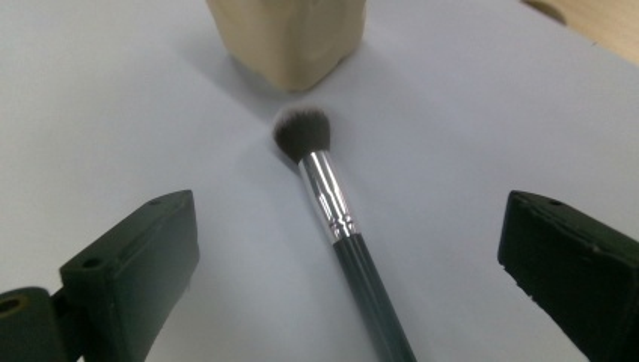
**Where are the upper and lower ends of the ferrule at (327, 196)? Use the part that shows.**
(310, 153) and (344, 239)

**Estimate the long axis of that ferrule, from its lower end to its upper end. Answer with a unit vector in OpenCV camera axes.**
x=-0.35, y=-0.89, z=0.30

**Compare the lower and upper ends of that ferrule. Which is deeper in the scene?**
The upper end

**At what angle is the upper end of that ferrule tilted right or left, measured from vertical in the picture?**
22 degrees left

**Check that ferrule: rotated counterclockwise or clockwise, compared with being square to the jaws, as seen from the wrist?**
Counterclockwise

